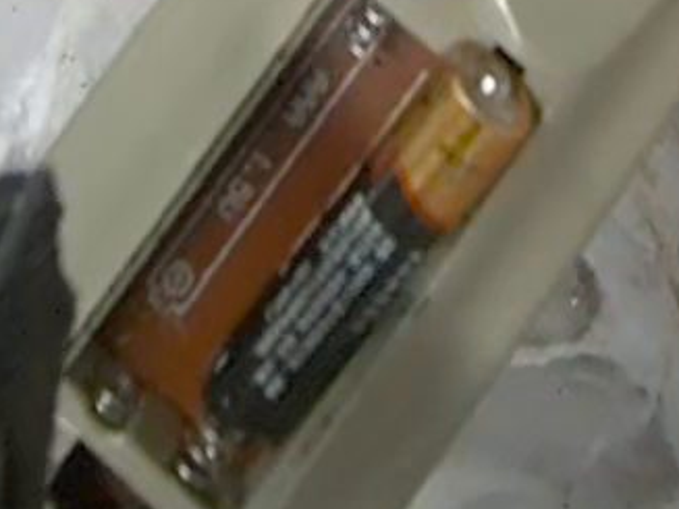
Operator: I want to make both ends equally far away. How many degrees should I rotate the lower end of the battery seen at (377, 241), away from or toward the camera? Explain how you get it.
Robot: Ends: lower (223, 438); upper (514, 64)
Axis, upper to lower (right, down, forward): (-0.63, 0.67, 0.40)
Result: Turn it 23 degrees toward the camera
